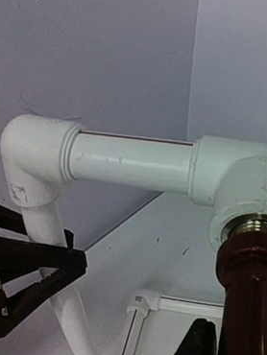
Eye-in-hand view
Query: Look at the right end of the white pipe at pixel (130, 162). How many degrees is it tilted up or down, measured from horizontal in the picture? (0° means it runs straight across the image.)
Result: 8° down.
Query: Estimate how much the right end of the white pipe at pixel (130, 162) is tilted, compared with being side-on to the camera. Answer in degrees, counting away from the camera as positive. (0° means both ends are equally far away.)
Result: -20
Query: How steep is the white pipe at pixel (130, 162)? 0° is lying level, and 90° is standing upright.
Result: 2°.
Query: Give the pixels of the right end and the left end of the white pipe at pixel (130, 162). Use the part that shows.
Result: (190, 170) and (70, 154)
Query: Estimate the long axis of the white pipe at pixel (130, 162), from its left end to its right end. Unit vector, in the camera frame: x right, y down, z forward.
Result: x=0.94, y=0.13, z=-0.32
